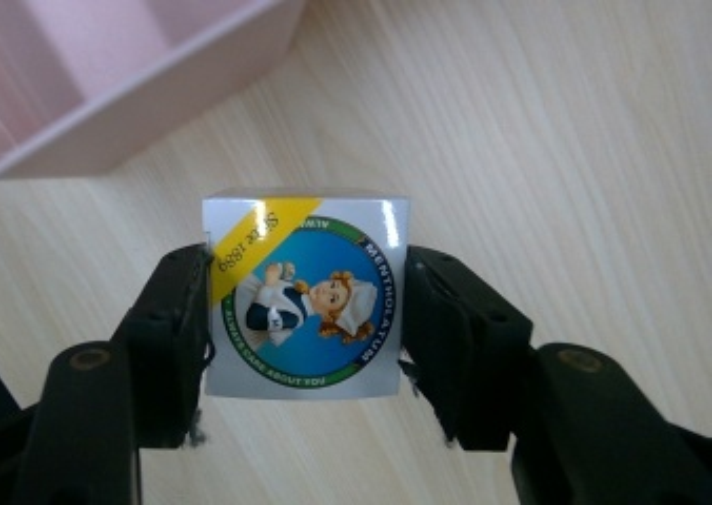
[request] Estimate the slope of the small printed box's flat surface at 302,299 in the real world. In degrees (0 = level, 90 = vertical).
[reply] 5 deg
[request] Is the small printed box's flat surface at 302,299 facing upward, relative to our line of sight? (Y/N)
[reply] N
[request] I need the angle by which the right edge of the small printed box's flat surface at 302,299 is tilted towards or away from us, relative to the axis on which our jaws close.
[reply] towards by 4 deg
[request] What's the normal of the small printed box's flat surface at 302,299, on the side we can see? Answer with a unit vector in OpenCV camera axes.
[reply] x=0.14, y=0.15, z=-0.98
